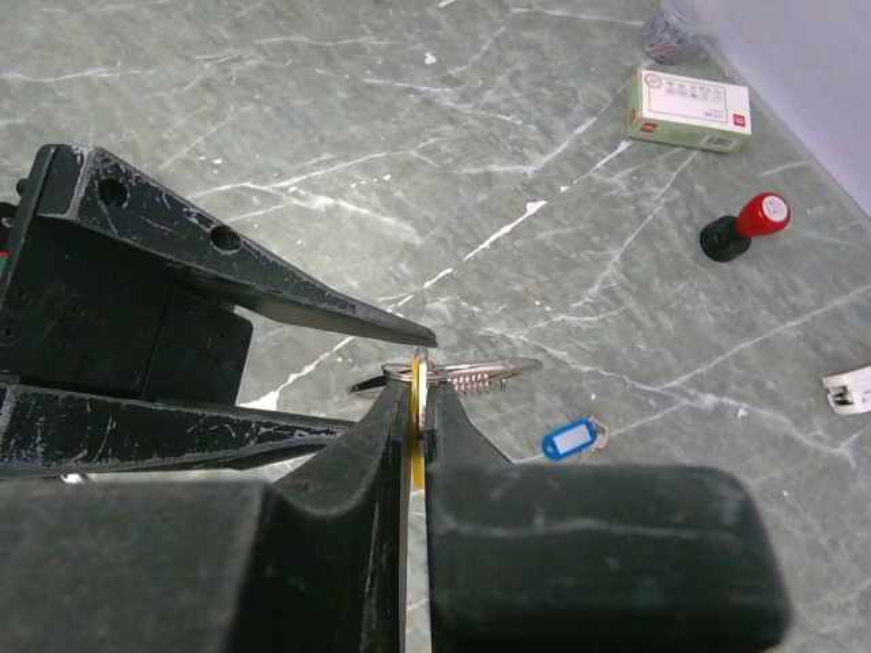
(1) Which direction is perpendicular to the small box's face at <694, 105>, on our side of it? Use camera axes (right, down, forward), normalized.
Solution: x=0.10, y=-0.22, z=-0.97
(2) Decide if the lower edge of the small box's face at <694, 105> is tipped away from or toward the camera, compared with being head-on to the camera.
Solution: Toward.
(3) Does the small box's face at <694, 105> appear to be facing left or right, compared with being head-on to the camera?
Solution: Right.
